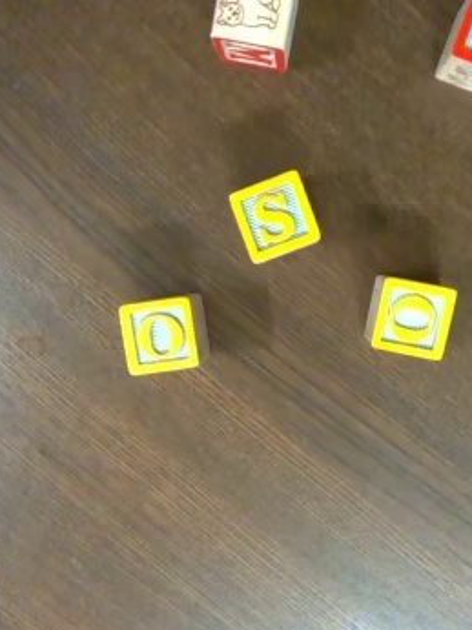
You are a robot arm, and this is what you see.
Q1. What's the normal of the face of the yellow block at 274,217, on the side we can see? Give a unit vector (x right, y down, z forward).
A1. [-0.13, 0.10, -0.99]

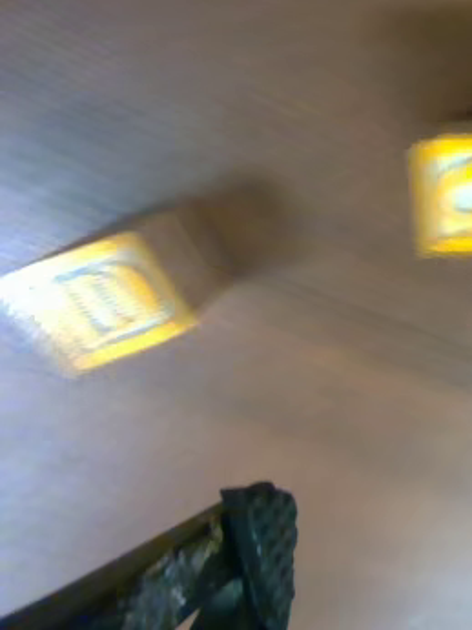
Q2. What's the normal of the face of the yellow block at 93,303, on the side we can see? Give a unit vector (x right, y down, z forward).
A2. [-0.32, 0.42, -0.85]

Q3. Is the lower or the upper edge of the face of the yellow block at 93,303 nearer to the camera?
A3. The upper edge

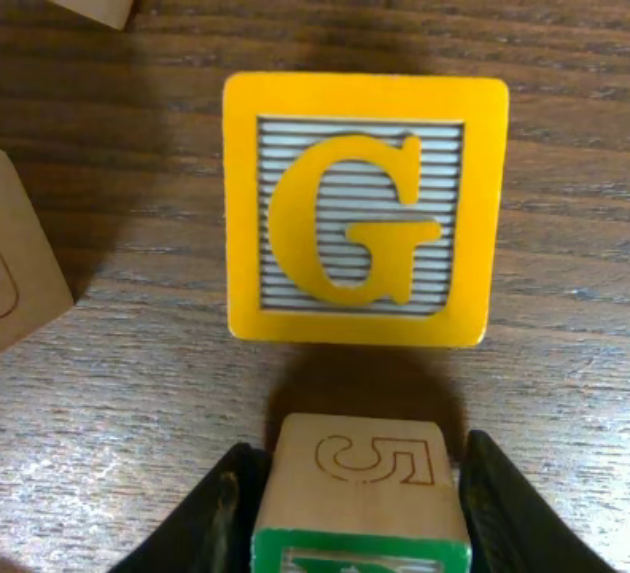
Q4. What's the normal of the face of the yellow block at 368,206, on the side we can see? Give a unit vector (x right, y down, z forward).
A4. [-0.09, 0.29, -0.95]

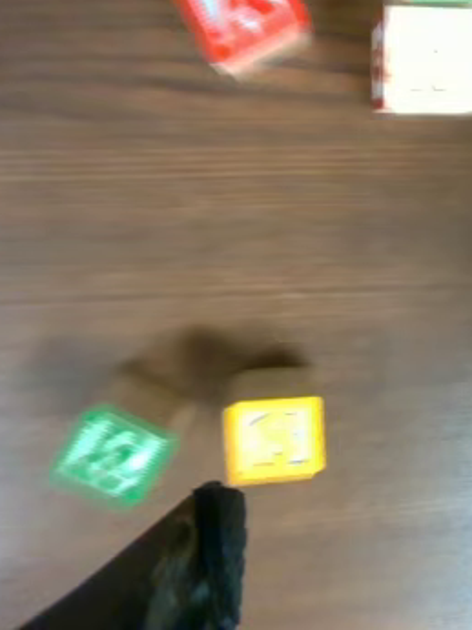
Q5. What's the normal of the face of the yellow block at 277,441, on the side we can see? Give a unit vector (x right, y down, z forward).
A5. [-0.06, 0.25, -0.97]

